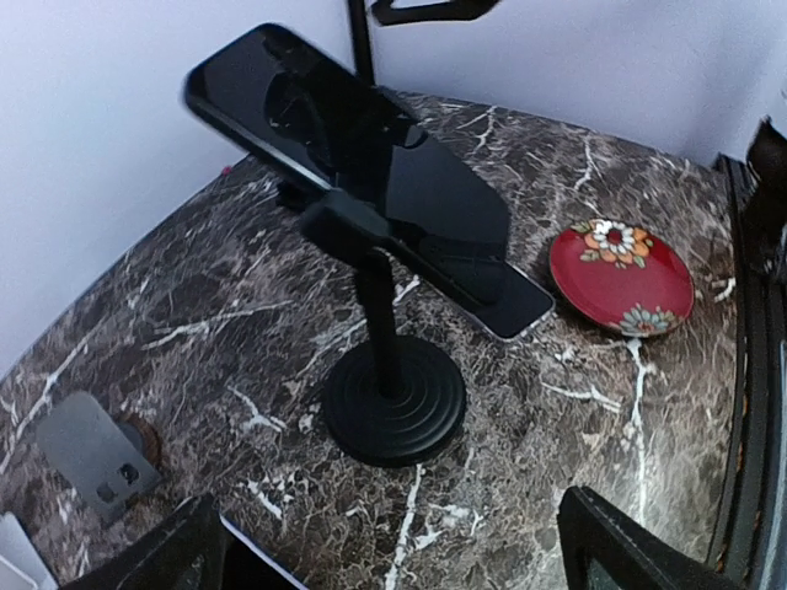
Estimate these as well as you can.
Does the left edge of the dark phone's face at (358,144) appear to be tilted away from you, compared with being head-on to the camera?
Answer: no
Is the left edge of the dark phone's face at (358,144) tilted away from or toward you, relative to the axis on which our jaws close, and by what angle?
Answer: toward by 34 deg
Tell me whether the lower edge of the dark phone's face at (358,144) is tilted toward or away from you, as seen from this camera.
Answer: toward
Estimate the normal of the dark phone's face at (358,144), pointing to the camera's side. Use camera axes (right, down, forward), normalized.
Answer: [0.57, -0.36, -0.74]
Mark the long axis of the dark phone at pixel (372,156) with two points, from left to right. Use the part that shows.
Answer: (215,38) and (519,285)
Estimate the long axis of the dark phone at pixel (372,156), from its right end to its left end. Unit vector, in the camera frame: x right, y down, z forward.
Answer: [-0.76, -0.58, -0.31]
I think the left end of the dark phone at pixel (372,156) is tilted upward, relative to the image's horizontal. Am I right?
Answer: yes
